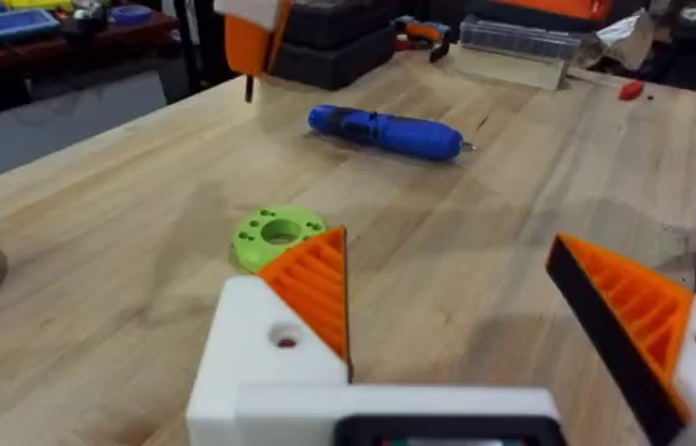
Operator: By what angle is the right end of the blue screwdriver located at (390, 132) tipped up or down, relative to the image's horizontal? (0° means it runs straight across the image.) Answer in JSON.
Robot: {"direction": "down", "degrees": 11}
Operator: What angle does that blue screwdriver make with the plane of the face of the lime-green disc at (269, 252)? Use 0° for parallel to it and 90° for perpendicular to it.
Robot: 2 degrees
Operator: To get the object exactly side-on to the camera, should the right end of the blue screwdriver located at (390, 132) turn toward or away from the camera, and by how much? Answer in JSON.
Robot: {"turn": "away", "degrees": 20}
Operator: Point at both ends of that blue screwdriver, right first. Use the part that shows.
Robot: (473, 149) and (309, 117)
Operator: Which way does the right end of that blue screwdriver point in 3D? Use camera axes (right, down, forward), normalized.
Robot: [0.89, 0.26, -0.37]
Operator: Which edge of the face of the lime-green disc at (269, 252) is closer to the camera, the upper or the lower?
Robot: lower
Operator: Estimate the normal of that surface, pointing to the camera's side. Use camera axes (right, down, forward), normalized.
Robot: [0.00, -0.79, -0.61]
